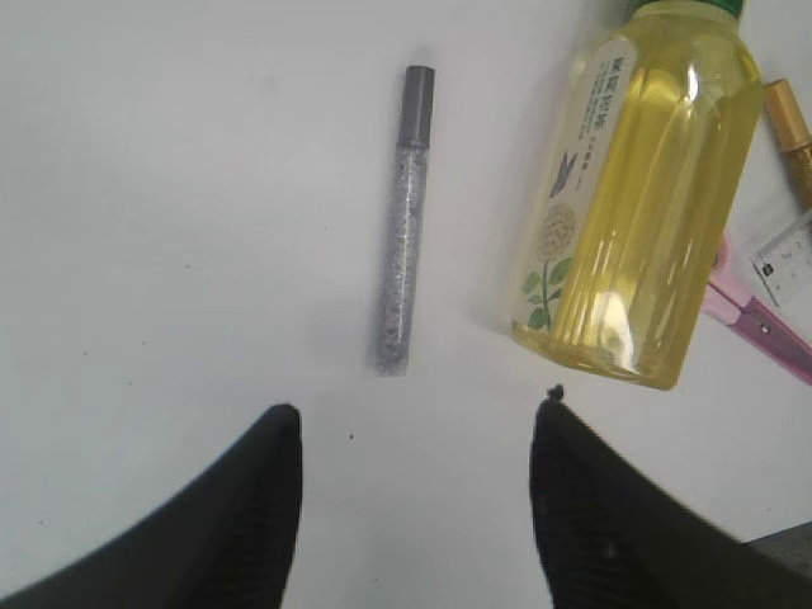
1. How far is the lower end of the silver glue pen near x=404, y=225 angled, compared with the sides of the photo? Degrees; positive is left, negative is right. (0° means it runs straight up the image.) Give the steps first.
Ends: lower x=389, y=375; upper x=420, y=66
Result: 6
